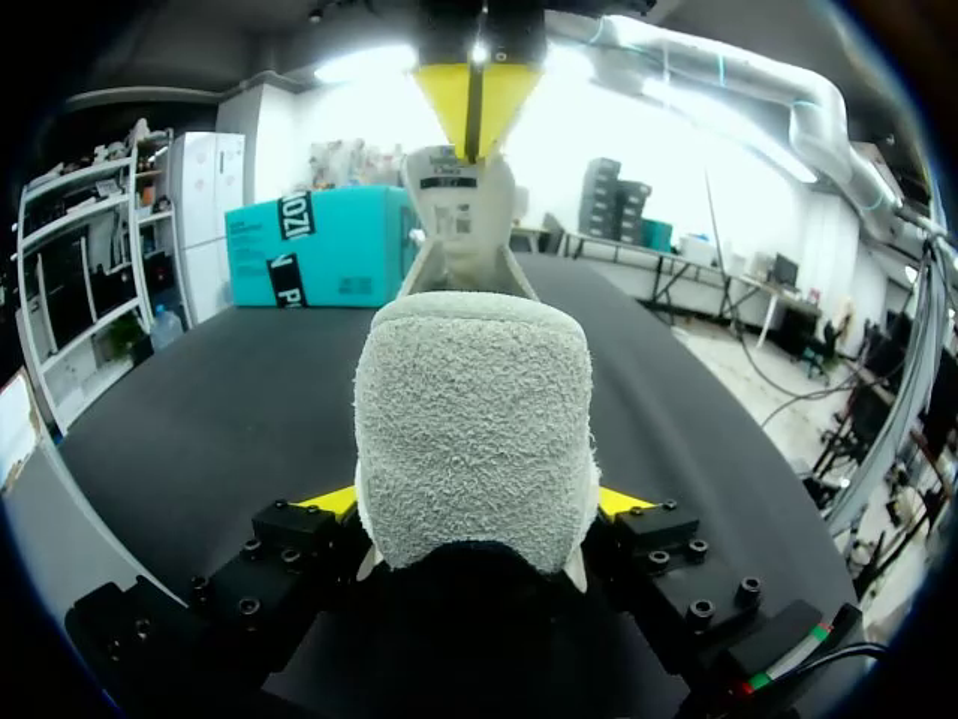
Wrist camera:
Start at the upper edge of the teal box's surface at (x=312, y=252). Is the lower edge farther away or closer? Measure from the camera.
Farther away.
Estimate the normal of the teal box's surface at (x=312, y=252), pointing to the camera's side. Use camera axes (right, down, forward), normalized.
(-0.06, 0.47, -0.88)
